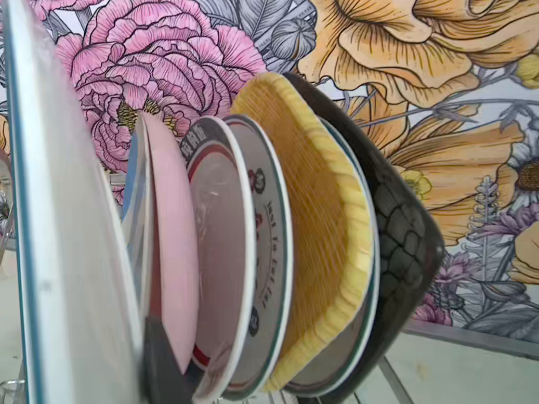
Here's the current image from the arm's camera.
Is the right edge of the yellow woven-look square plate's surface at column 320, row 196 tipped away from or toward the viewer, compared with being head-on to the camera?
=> Toward
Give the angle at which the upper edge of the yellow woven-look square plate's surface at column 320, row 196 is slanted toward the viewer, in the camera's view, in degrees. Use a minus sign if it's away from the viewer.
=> -3
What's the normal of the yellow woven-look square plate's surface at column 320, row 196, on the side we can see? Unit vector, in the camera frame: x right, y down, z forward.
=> [-0.89, -0.03, -0.45]
